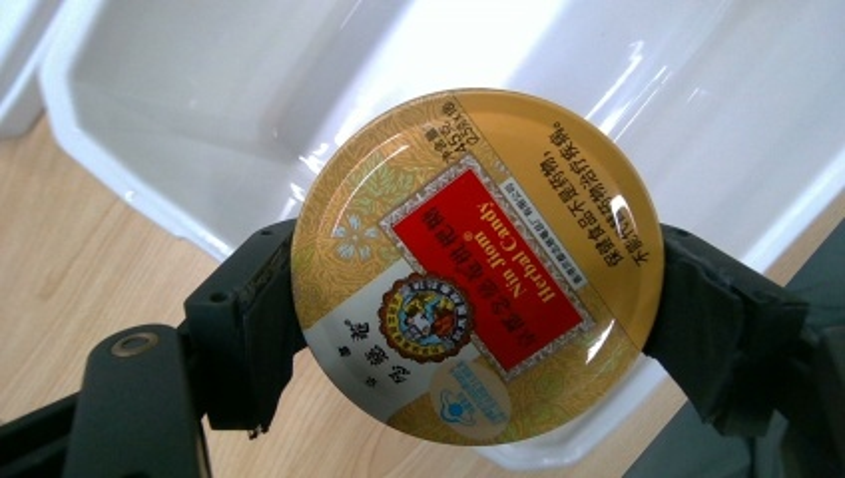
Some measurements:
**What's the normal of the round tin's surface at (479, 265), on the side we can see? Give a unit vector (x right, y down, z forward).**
(-0.02, 0.21, -0.98)

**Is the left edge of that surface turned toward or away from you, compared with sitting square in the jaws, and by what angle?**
1° away

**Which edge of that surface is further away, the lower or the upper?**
lower

